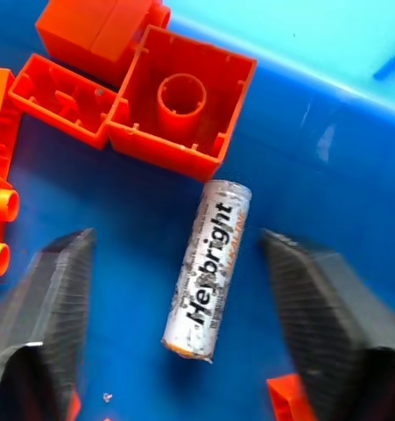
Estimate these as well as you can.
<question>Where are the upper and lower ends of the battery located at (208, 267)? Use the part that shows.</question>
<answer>(230, 181) and (184, 357)</answer>
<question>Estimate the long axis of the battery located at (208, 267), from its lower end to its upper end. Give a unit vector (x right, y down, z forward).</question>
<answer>x=0.26, y=-0.94, z=0.25</answer>
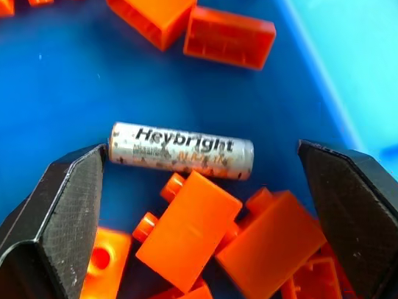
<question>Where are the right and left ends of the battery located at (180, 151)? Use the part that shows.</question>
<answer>(253, 161) and (109, 141)</answer>
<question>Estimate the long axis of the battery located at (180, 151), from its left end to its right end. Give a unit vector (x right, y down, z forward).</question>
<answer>x=0.99, y=0.14, z=0.10</answer>
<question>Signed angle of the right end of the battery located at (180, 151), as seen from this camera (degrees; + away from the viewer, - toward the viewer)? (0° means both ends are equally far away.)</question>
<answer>2</answer>
